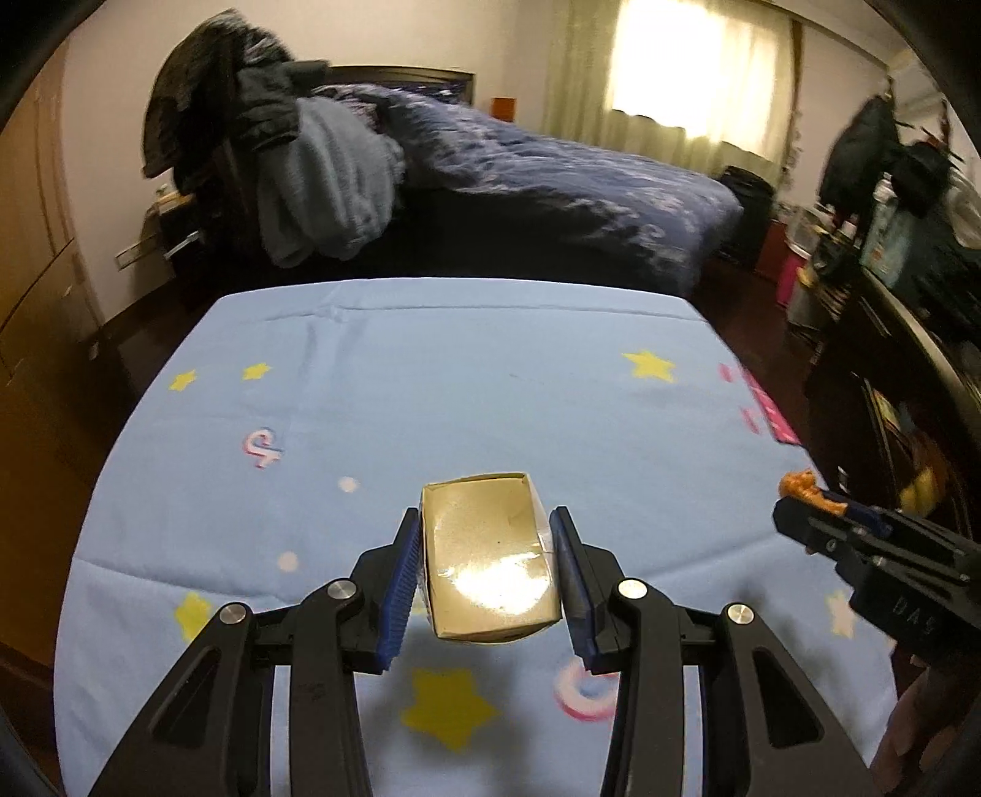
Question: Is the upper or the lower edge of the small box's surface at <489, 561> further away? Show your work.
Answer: Normal (right, down, forward): (0.02, -0.70, -0.71)
Result: upper

